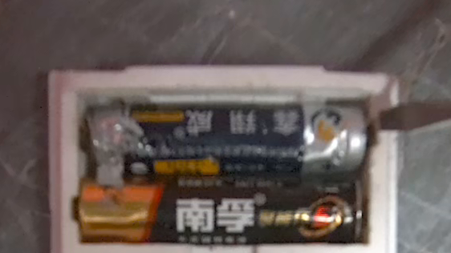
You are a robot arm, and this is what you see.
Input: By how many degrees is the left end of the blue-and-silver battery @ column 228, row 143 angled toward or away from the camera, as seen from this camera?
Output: toward the camera by 2 degrees
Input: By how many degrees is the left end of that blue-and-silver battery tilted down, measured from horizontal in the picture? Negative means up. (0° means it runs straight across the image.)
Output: 0
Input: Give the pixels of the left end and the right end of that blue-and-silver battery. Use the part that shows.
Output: column 87, row 143 and column 369, row 143
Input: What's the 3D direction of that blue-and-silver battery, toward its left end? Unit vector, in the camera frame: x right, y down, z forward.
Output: [-1.00, 0.00, -0.03]
